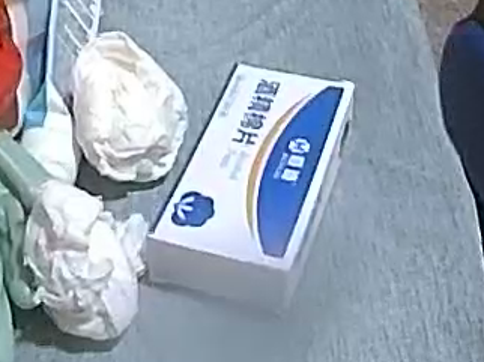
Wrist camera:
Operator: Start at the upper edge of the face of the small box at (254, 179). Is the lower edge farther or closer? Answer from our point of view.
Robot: Closer.
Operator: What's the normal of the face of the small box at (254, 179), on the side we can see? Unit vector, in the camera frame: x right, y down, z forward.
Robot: x=-0.01, y=-0.63, z=-0.78
